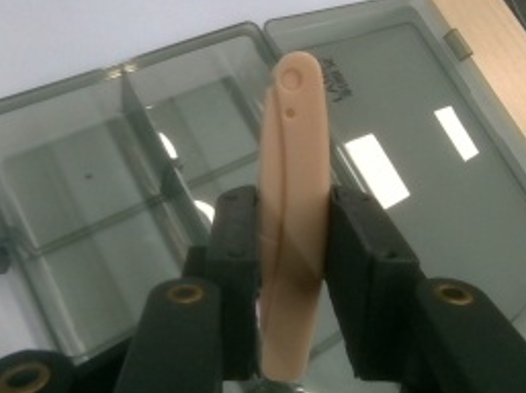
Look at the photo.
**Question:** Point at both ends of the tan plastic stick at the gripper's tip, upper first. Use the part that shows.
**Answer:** (301,54) and (286,380)

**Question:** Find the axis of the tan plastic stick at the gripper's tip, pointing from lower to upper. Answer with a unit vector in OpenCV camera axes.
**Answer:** [0.02, -0.95, -0.32]

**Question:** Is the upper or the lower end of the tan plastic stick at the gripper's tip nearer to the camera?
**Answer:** The upper end

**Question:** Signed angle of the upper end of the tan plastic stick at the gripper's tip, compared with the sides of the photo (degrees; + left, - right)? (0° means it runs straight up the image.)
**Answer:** -3

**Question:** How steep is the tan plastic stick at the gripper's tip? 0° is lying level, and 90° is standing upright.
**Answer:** 35 degrees

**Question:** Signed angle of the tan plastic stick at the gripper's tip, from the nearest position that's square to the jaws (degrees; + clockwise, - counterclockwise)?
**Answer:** 0

